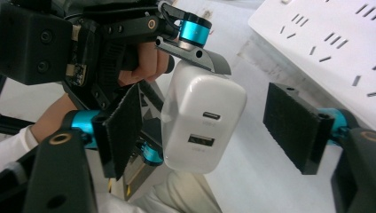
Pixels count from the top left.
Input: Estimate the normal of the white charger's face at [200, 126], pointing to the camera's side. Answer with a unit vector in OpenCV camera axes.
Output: x=0.05, y=0.36, z=-0.93
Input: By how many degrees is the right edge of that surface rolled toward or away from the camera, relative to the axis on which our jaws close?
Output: away by 3°
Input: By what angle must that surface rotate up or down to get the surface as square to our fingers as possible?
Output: turn it up by 3°
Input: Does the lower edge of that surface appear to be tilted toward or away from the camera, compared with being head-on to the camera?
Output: away
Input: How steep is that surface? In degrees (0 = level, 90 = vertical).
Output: 68°
